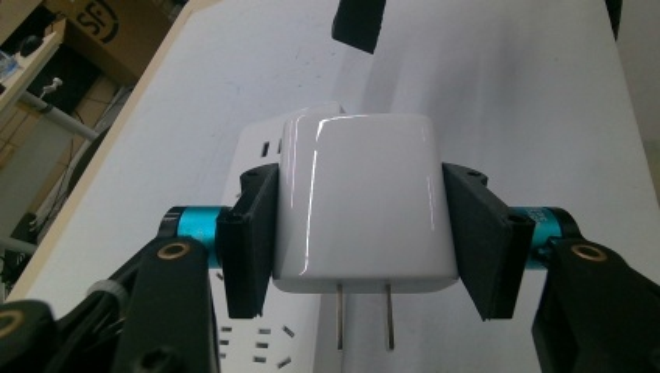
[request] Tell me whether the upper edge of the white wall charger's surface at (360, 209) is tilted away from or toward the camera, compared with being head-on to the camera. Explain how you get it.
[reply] Normal (right, down, forward): (0.00, -0.45, -0.89)
Result: Away.
